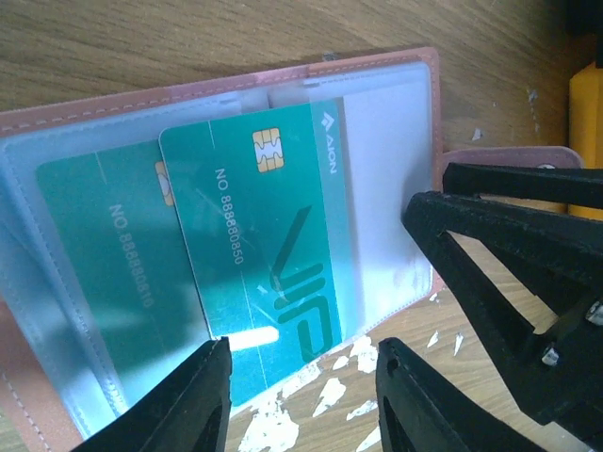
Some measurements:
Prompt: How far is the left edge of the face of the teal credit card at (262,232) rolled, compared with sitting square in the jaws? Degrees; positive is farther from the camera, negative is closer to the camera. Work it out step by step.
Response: Normal (right, down, forward): x=0.53, y=0.21, z=-0.82
Line between the fingertips: x=1.00, y=-0.01, z=0.00
Result: -32

